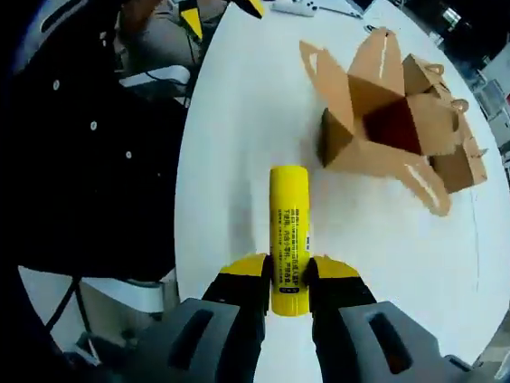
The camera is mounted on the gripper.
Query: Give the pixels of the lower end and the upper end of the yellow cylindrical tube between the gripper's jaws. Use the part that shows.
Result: column 292, row 315 and column 287, row 166
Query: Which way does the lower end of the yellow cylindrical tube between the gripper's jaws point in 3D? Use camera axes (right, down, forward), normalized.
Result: x=-0.01, y=0.99, z=-0.17
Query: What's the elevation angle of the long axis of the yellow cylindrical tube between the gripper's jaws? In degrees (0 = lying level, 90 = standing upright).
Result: 5 degrees
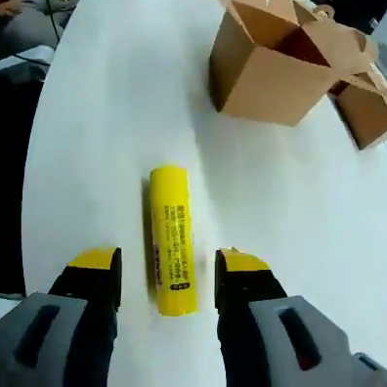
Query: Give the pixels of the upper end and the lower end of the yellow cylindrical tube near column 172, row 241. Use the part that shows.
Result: column 165, row 166 and column 179, row 315
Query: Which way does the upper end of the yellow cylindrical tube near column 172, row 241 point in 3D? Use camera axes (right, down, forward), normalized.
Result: x=-0.12, y=-0.97, z=0.20
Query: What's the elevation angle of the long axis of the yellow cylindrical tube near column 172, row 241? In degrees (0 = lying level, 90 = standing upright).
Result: 3 degrees
